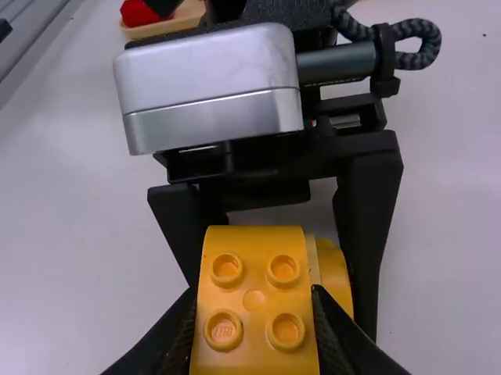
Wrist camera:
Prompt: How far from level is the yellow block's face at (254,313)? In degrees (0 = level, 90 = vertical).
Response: 9 deg

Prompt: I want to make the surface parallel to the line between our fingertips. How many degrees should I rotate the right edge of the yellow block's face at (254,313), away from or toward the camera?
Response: Turn it 1 deg away from the camera

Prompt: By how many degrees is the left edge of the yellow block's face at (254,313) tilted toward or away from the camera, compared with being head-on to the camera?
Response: 2 deg away

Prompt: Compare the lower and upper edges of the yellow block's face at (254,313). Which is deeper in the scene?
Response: Upper

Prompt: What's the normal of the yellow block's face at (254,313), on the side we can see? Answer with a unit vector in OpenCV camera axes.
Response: [-0.04, -0.54, -0.84]

